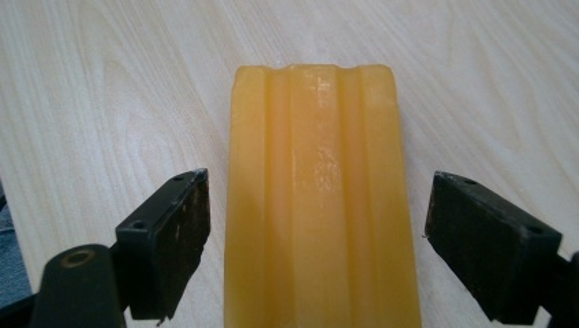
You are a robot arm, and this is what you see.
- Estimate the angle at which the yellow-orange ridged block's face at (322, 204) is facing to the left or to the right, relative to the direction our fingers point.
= 0°.
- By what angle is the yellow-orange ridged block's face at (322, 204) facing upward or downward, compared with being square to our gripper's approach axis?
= 31° up.
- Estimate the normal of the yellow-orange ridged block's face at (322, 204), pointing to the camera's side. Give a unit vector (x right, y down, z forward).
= [0.01, -0.22, -0.97]
